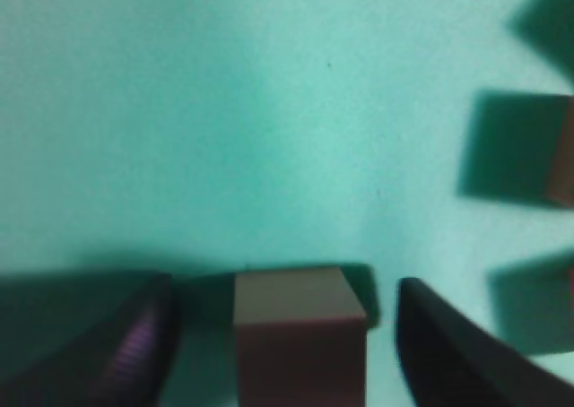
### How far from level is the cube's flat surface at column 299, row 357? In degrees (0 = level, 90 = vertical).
2 deg.

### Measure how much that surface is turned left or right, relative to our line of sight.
8 deg right.

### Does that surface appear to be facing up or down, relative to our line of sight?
Down.

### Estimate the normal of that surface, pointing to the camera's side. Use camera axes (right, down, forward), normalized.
x=0.09, y=0.22, z=-0.97

